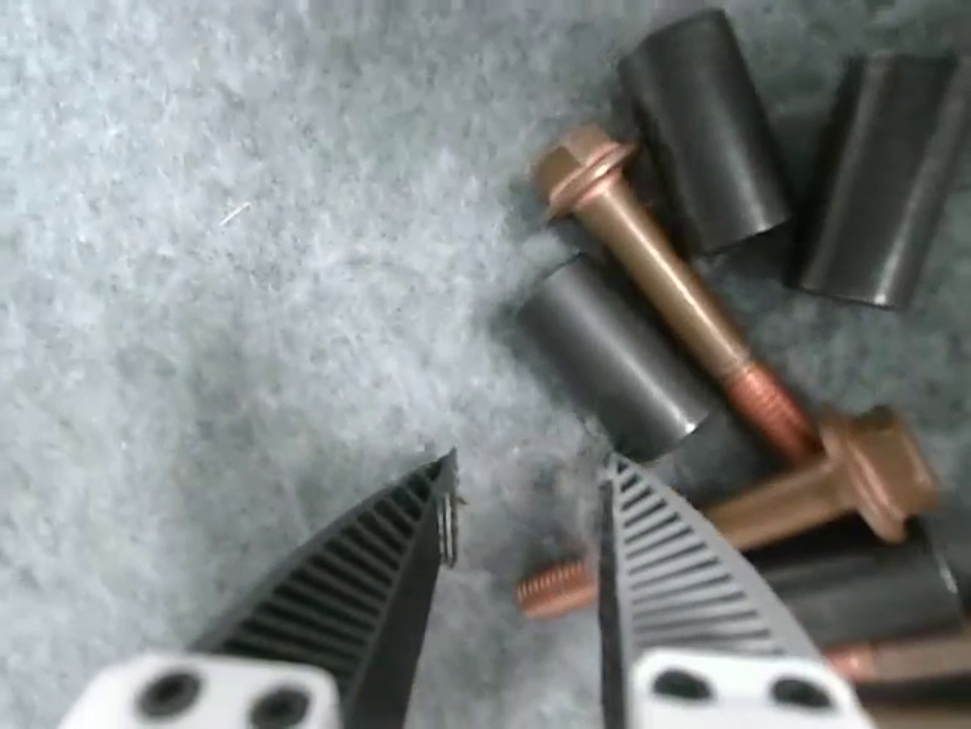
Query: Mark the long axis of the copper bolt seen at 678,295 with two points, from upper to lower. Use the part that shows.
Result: 558,141 and 806,458
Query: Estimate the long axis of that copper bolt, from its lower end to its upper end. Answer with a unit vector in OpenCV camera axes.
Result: (-0.63, -0.78, -0.04)
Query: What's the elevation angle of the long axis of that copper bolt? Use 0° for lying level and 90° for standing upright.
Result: 4 degrees
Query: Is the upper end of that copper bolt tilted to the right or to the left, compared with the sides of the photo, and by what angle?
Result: to the left by 38 degrees
